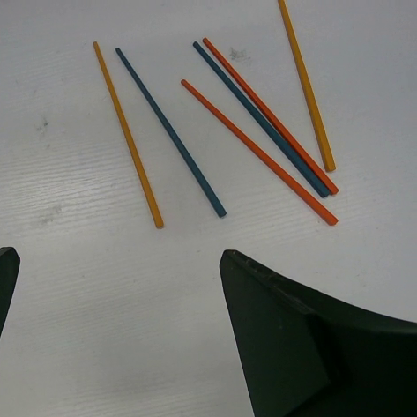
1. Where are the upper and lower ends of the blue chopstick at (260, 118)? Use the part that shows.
(193, 43) and (327, 195)
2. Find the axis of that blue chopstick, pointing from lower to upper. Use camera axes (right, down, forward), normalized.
[-0.62, -0.78, 0.01]
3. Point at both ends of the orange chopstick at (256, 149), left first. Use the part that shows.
(182, 80) and (335, 224)
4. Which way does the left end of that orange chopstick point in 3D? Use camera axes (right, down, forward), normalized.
[-0.70, -0.71, -0.01]
